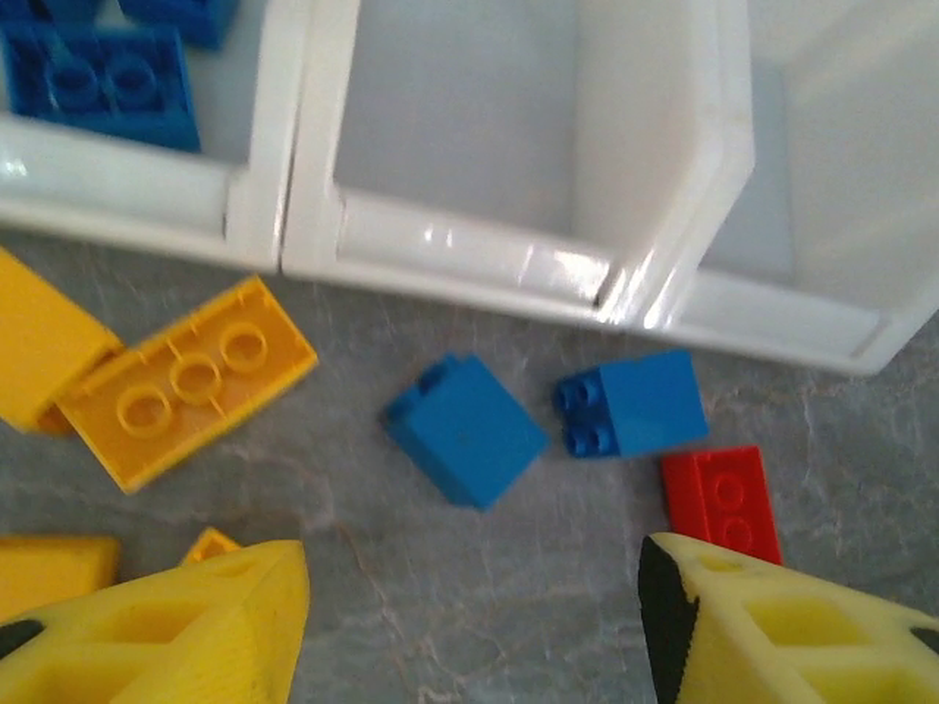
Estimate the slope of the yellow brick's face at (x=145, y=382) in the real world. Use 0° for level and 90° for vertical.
3°.
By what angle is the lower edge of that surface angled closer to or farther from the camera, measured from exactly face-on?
Closer by 11°.
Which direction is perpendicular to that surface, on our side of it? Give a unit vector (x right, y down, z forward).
x=0.35, y=-0.24, z=-0.91
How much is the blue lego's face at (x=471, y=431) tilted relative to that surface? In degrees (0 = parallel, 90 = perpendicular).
3°.
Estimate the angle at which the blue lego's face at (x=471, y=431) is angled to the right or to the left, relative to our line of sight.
Right by 18°.
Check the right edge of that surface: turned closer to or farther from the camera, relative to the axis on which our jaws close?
Farther.
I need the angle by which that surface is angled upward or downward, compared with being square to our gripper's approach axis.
Up by 38°.
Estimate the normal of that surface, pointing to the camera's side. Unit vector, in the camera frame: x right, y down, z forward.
x=0.30, y=-0.21, z=-0.93
